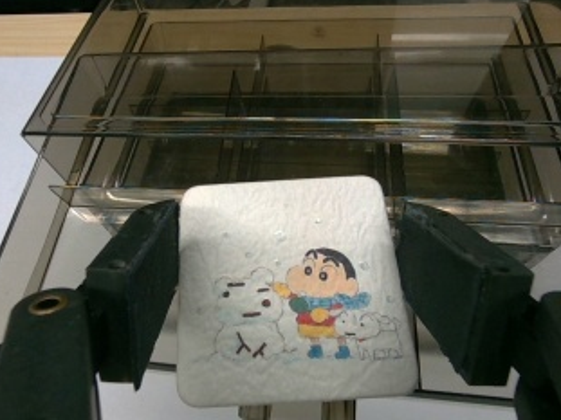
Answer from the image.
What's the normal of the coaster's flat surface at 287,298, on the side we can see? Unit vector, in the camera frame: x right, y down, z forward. x=0.00, y=-0.40, z=-0.92
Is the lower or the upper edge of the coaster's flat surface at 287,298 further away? the upper edge
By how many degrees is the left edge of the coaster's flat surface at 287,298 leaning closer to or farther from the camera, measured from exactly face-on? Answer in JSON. {"direction": "closer", "degrees": 1}
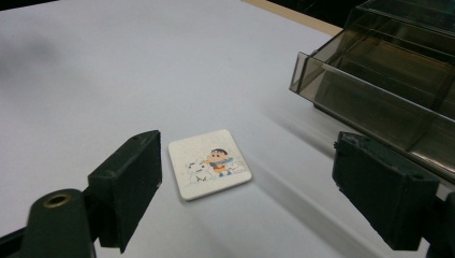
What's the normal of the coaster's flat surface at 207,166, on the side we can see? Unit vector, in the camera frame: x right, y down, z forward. x=0.05, y=-0.70, z=-0.71
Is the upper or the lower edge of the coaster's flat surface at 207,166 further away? the upper edge
